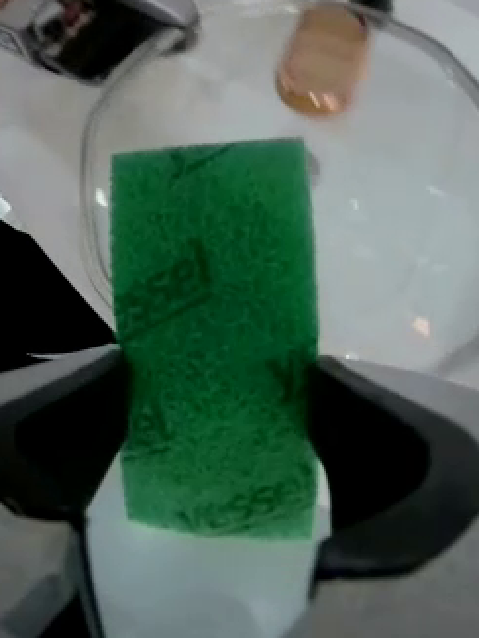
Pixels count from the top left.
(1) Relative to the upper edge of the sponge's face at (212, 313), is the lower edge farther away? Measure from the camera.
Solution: yes
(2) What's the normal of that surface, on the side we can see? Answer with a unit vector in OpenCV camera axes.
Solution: x=0.03, y=0.22, z=-0.97
